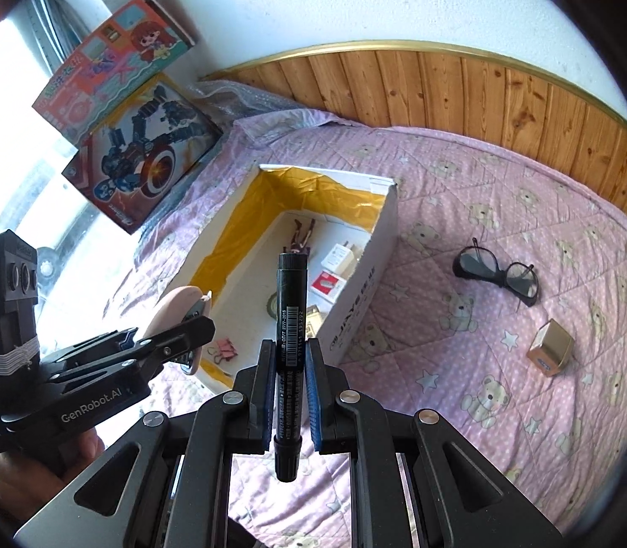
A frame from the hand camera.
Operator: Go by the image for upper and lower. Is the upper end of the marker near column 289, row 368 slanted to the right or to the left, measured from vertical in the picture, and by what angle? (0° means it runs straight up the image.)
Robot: 1 degree to the right
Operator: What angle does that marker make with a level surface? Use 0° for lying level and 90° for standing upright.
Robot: 25 degrees
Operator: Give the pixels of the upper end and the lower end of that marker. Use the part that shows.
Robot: column 291, row 252 and column 288, row 482
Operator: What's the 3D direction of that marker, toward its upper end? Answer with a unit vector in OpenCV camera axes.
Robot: x=0.00, y=-1.00, z=0.09
